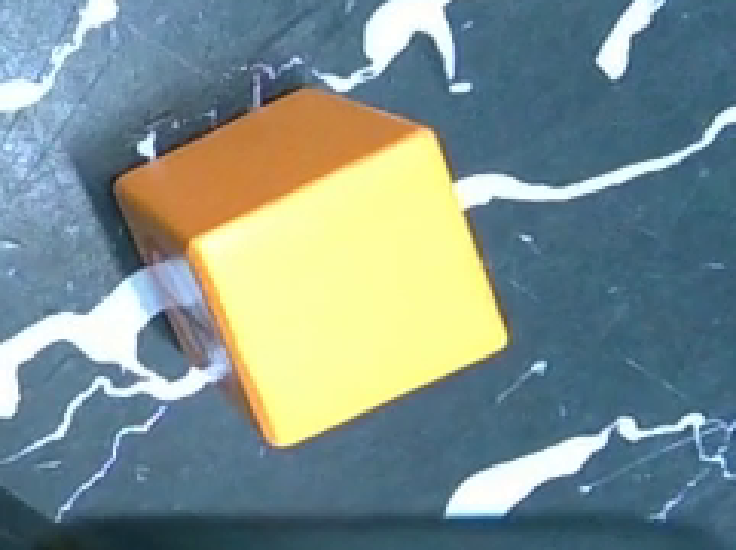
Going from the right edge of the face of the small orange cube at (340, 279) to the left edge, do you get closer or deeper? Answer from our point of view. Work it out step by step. Normal (right, down, forward): x=0.45, y=0.30, z=-0.84
Result: closer
